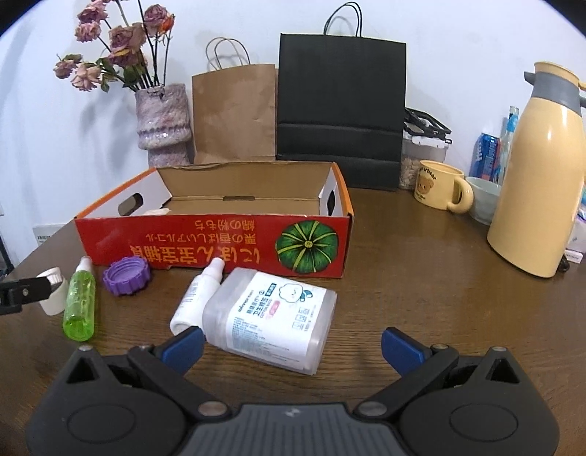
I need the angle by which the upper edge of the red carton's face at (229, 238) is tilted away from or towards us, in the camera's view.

towards us by 33 deg

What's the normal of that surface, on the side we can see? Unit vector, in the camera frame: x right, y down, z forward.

[-0.06, 0.49, -0.87]

